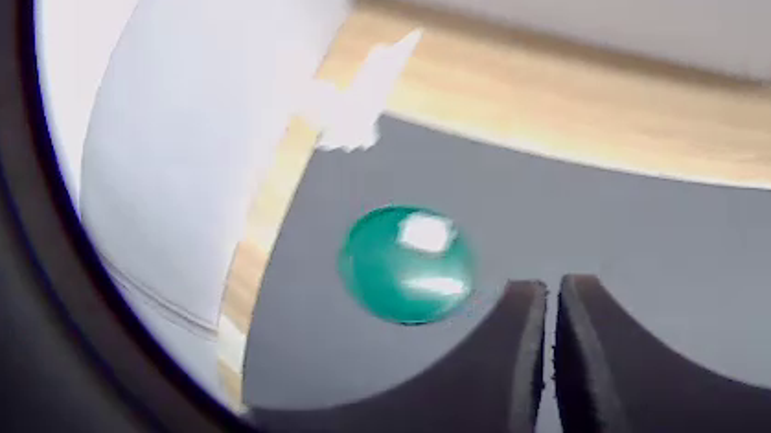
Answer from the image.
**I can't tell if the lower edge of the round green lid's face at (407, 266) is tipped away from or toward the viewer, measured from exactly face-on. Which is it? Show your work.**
Normal (right, down, forward): (-0.25, -0.31, -0.92)
Result: Toward

